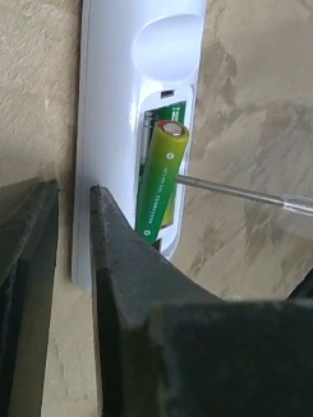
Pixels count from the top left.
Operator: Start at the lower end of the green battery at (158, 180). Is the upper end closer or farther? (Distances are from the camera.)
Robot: Closer.
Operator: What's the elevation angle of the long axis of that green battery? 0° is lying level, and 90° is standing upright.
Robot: 11 degrees.
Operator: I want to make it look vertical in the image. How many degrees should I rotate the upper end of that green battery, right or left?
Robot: Turn it 14 degrees left.
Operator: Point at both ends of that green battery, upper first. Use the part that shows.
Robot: (173, 120) and (143, 241)
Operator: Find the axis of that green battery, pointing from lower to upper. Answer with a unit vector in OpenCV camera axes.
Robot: (0.20, -0.78, -0.59)
